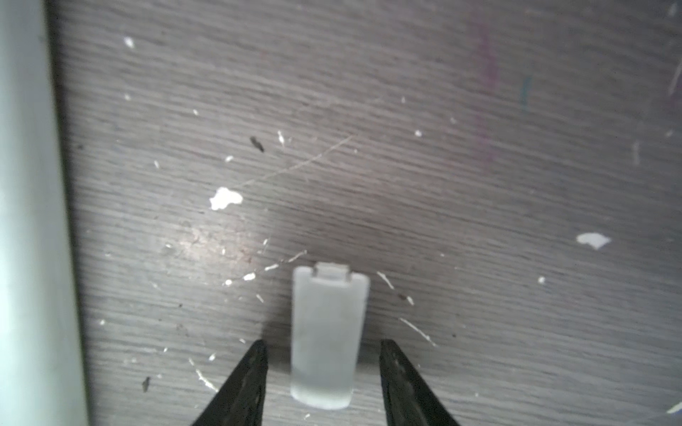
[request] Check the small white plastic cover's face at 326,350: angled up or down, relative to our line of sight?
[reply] down
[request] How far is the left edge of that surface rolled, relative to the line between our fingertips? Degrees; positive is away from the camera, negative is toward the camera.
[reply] -1
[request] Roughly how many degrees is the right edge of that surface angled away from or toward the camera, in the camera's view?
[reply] away by 3 degrees
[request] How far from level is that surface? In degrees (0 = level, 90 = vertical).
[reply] 1 degree
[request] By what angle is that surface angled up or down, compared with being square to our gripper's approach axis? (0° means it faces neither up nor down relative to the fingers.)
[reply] up by 11 degrees
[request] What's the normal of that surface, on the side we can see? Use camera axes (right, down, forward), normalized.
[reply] [0.10, 0.26, -0.96]
